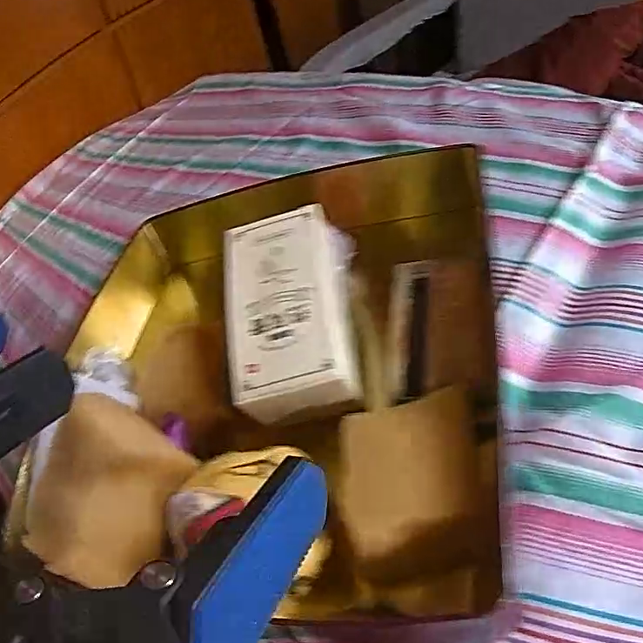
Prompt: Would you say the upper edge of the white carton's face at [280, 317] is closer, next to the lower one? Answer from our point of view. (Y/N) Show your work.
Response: Normal (right, down, forward): x=-0.28, y=-0.44, z=-0.85
Result: N

